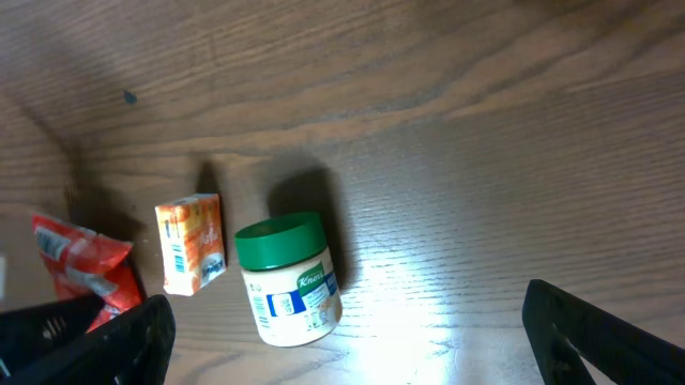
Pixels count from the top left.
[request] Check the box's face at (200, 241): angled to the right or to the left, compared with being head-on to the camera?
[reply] to the right
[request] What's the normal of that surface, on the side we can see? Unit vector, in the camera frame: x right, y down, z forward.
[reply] [0.93, 0.05, -0.37]
